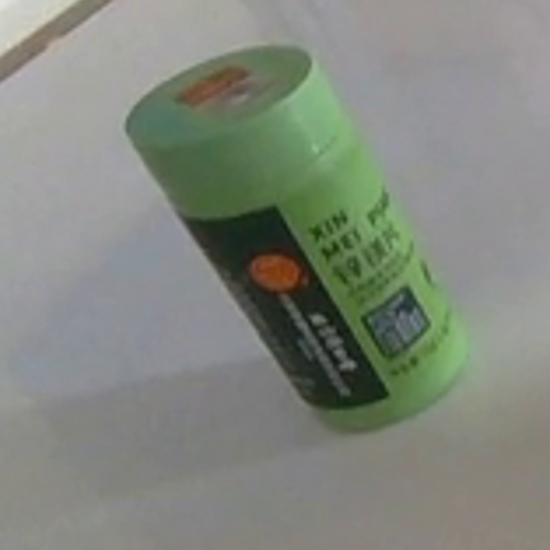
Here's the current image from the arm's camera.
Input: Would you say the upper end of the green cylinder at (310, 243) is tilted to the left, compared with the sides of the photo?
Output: Yes.
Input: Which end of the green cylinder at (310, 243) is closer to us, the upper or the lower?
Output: Upper.
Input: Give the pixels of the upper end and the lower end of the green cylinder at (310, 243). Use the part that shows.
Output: (201, 63) and (413, 412)
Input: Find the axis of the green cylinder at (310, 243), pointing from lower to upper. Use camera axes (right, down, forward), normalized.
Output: [-0.44, -0.77, -0.46]
